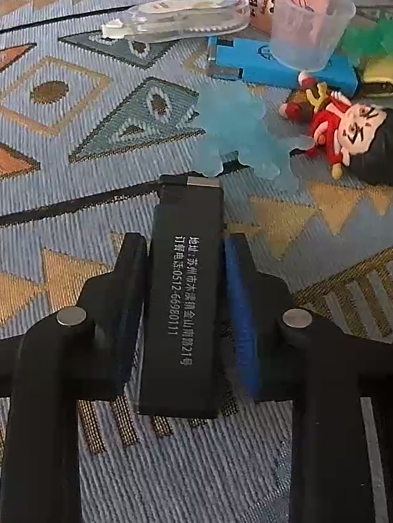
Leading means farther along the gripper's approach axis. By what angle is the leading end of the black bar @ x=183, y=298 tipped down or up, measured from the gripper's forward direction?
up by 41 deg

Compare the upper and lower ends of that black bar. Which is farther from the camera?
upper

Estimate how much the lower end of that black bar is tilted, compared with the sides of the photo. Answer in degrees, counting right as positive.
-3

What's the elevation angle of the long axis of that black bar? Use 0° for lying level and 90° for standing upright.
5 deg

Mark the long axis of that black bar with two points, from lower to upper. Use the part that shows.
x=177, y=417 and x=189, y=177

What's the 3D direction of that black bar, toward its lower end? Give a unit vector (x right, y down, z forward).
[-0.03, 0.96, -0.29]

